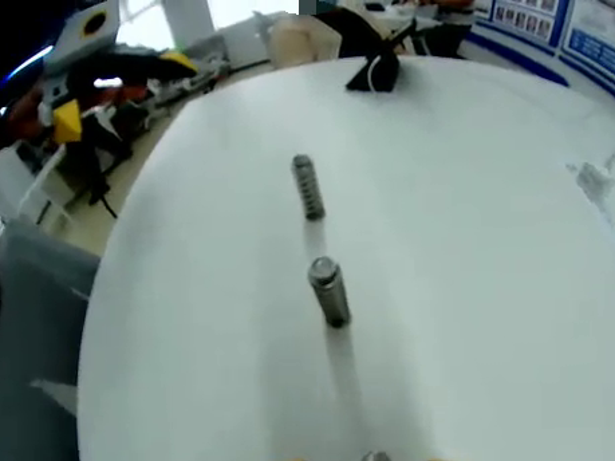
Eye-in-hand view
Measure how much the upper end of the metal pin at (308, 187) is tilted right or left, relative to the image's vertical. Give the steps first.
Ends: upper (299, 154); lower (317, 219)
Result: 16 deg left
